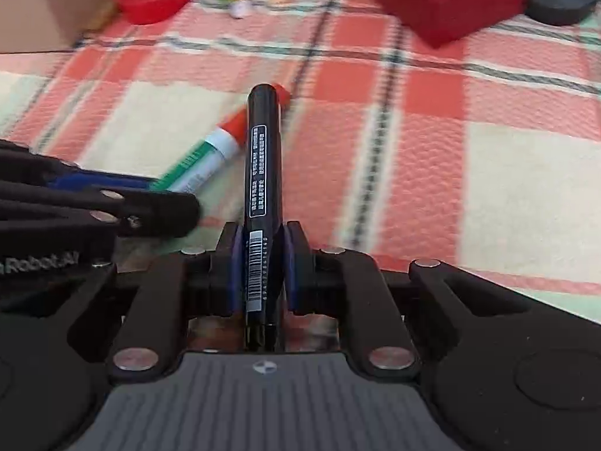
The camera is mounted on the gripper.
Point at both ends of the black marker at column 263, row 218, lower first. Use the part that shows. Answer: column 263, row 351 and column 264, row 84
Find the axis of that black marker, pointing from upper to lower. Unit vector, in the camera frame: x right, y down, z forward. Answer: x=0.04, y=0.92, z=-0.40
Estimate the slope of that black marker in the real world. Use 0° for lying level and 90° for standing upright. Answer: 7°
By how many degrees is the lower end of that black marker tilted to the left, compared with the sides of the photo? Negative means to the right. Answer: 0
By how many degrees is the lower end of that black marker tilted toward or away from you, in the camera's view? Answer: toward by 27°
